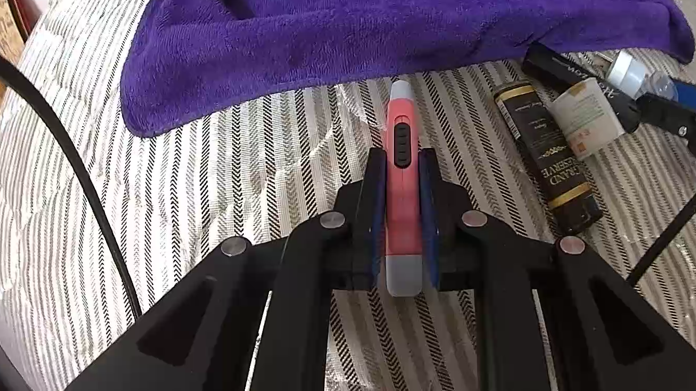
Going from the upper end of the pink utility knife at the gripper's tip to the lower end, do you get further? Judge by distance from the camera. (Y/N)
N
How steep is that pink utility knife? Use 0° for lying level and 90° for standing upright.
2°
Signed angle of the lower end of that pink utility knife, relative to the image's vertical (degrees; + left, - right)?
-1
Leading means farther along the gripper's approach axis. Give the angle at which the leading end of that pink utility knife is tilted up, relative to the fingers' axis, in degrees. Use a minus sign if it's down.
40
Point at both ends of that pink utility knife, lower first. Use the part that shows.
(405, 296) and (401, 80)
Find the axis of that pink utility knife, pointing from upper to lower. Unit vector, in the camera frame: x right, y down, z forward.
x=-0.05, y=0.97, z=-0.22
